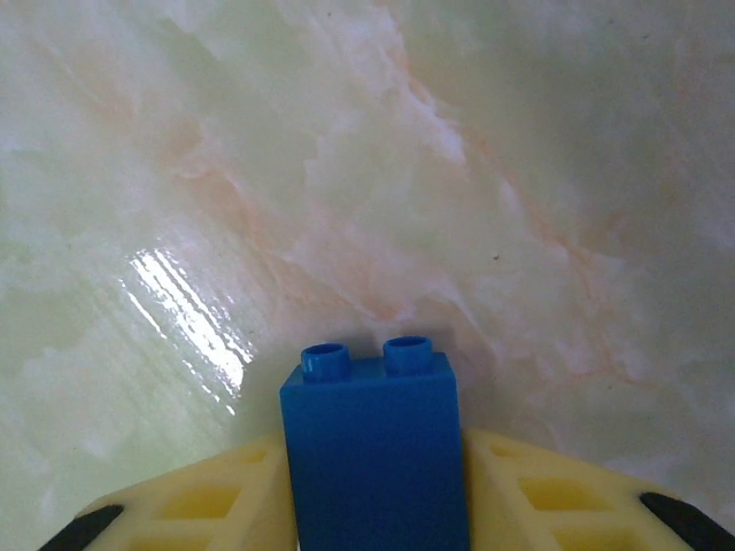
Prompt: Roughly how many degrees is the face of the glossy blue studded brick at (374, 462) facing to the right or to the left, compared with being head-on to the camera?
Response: 2 degrees left

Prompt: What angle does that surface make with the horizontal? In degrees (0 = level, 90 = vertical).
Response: 2 degrees

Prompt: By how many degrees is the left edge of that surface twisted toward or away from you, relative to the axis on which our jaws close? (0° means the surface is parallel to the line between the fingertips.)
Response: 2 degrees away

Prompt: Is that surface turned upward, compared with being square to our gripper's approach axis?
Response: Yes

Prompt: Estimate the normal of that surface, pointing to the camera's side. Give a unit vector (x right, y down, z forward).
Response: (-0.05, 0.06, -1.00)

